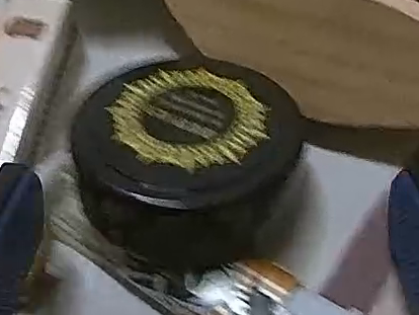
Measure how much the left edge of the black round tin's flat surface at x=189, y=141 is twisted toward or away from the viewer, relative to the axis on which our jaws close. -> Toward by 1°.
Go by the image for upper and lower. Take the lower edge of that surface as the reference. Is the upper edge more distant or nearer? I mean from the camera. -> More distant.
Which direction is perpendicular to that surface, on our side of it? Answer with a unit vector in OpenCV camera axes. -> x=0.01, y=-0.72, z=-0.69
